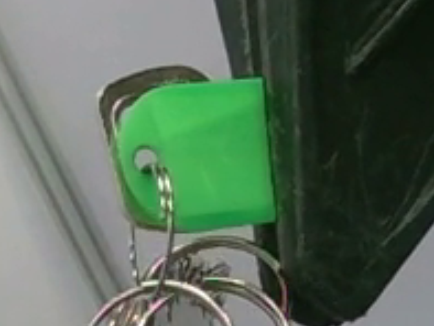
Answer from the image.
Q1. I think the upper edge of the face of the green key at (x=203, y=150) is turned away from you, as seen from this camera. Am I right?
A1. Yes

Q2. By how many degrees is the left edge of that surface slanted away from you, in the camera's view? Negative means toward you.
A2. -24

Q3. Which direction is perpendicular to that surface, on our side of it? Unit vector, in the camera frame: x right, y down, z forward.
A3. x=0.40, y=-0.27, z=-0.87

